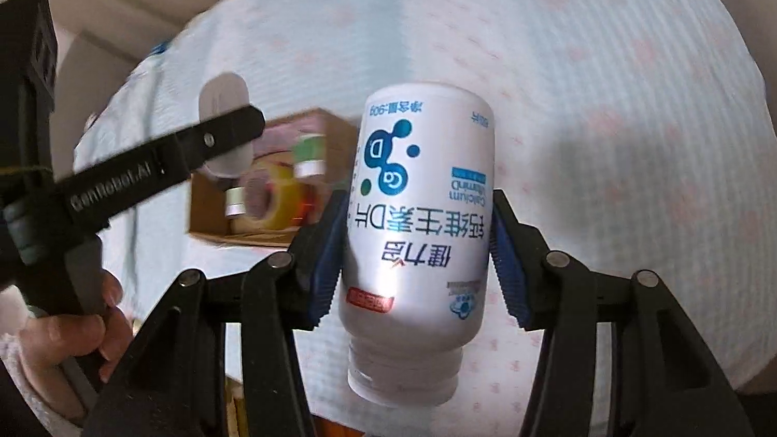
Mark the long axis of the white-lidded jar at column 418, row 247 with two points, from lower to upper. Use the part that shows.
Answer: column 399, row 407 and column 434, row 83
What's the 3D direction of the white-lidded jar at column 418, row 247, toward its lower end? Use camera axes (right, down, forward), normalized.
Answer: x=-0.11, y=0.99, z=0.06
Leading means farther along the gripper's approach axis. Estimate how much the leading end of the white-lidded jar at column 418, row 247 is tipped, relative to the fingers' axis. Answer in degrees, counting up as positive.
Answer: 60
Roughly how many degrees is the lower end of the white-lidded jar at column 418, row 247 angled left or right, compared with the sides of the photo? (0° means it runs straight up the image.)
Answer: 6° left
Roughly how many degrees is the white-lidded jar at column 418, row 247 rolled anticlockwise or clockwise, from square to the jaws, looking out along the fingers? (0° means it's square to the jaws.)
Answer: 7° clockwise
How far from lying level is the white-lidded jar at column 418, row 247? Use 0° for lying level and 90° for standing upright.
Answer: 3°
